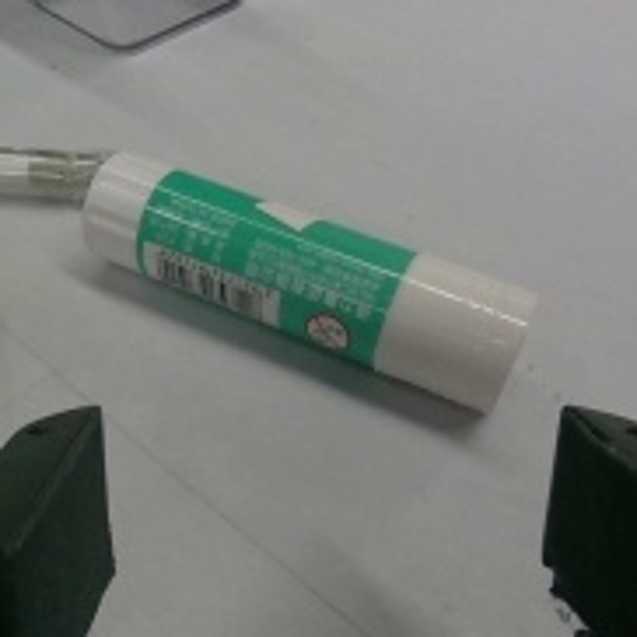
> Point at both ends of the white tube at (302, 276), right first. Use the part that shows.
(513, 359) and (89, 194)
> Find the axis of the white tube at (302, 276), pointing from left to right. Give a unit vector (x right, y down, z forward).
(0.91, 0.37, -0.21)
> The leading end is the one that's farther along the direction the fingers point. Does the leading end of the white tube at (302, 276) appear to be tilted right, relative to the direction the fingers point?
No.
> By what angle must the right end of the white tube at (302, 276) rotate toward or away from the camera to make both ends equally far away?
Turn it 15° away from the camera.
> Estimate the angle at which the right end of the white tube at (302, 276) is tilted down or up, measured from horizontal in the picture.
21° down.
